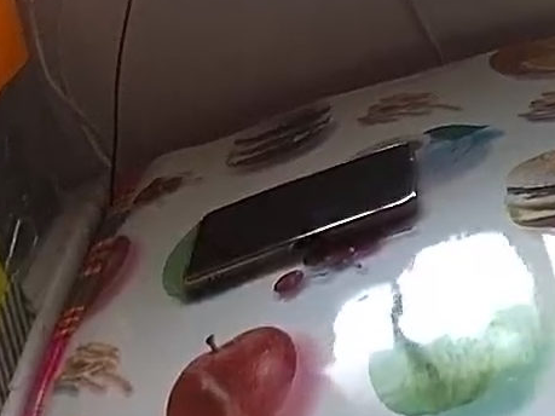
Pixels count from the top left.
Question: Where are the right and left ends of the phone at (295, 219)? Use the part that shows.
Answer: (420, 174) and (174, 268)

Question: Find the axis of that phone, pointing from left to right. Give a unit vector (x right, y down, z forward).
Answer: [0.91, -0.31, -0.28]

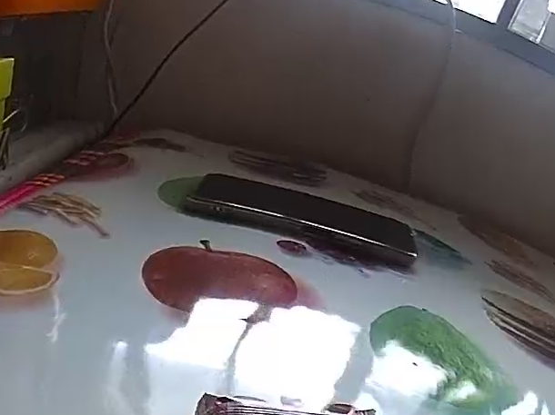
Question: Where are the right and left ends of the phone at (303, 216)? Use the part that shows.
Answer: (418, 253) and (186, 189)

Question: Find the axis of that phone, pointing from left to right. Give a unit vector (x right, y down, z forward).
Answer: [0.96, 0.27, -0.08]

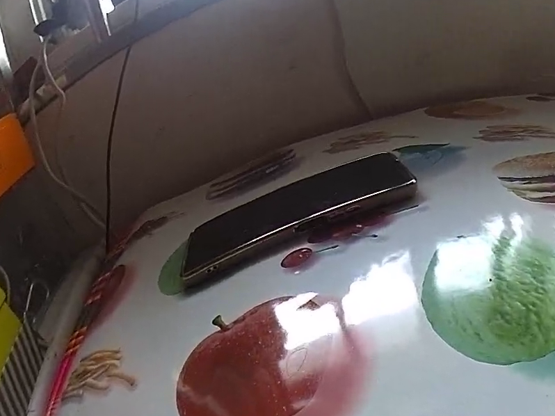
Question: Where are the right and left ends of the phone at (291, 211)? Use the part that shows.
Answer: (412, 167) and (177, 269)

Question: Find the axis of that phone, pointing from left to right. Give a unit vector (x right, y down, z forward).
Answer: [0.92, -0.38, -0.05]

